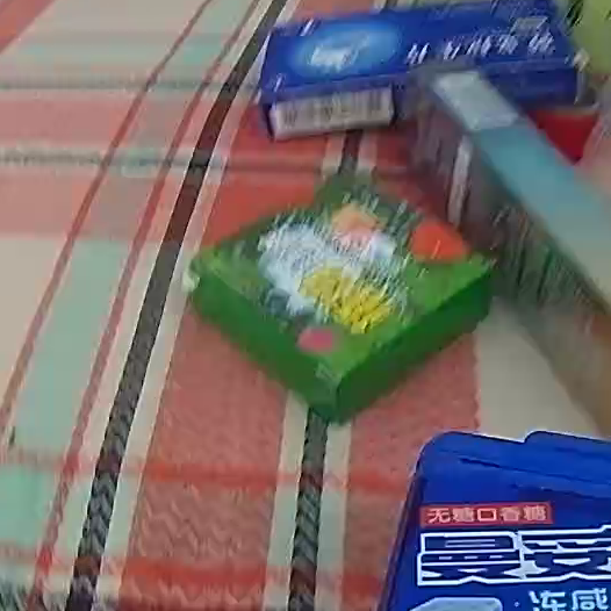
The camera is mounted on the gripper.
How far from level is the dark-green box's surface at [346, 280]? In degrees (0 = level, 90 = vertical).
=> 1 degree
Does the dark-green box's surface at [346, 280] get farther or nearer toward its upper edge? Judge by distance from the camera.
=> Farther
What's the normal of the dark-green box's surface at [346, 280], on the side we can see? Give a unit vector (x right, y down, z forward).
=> x=-0.01, y=-0.70, z=-0.71
